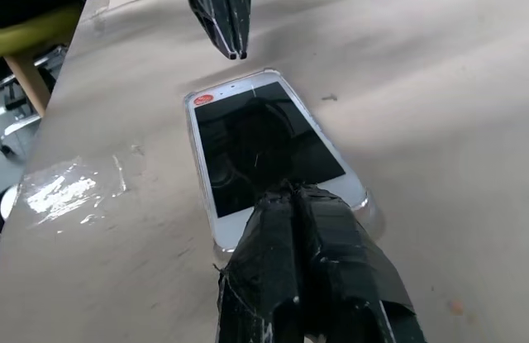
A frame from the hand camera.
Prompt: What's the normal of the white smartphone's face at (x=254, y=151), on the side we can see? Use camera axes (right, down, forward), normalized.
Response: [-0.17, -0.67, -0.72]

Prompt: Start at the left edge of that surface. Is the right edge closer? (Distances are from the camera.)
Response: Yes.

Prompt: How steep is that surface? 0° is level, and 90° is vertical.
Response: 2°.

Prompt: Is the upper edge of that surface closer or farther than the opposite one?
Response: Farther.

